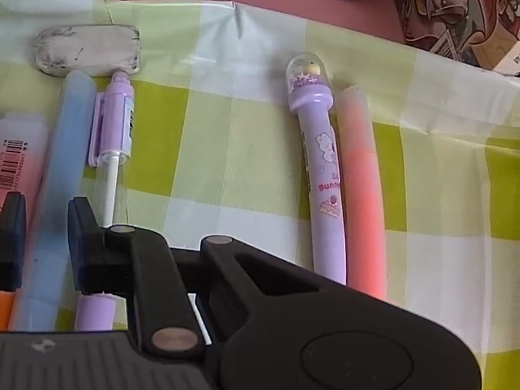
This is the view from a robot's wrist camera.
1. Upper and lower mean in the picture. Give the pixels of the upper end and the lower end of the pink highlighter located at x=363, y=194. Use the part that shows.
x=348, y=87 and x=367, y=302
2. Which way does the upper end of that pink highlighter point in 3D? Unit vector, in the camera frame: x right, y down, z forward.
[-0.01, -0.92, 0.38]
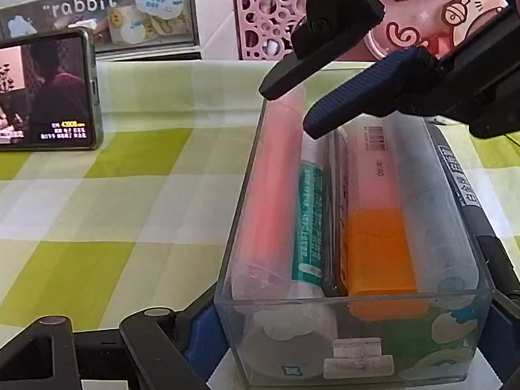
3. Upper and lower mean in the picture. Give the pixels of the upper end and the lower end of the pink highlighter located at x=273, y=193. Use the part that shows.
x=289, y=84 and x=259, y=303
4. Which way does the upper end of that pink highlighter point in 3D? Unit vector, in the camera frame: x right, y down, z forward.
[0.10, -0.58, 0.81]
